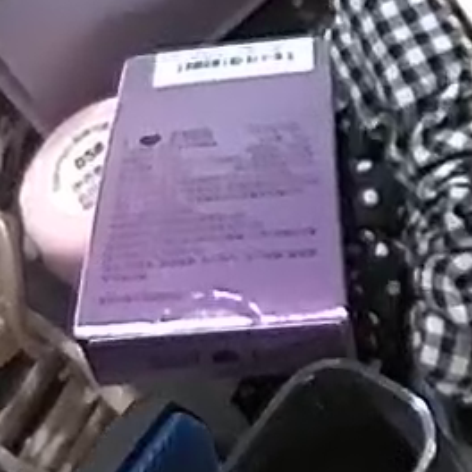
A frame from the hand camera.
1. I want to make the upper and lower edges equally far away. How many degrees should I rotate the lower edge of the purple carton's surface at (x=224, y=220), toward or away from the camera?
turn it away from the camera by 49 degrees
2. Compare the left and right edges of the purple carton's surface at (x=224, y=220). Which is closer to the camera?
the right edge
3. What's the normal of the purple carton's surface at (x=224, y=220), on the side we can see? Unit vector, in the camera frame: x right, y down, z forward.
x=-0.14, y=-0.73, z=-0.67
